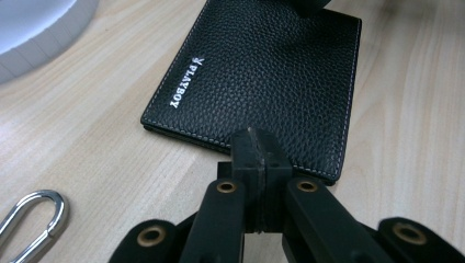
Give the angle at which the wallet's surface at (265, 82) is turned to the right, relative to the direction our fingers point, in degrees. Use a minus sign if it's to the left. 4
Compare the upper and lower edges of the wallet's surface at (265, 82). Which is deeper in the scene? upper
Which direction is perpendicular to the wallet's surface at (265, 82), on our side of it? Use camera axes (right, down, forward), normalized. [0.05, -0.43, -0.90]
